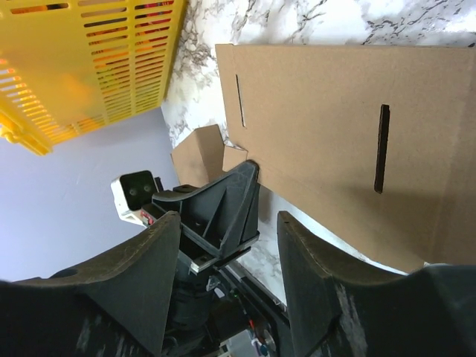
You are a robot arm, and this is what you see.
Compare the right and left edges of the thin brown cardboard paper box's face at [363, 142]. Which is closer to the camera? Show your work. Normal (right, down, forward): [-0.87, 0.34, -0.35]
Result: The right edge
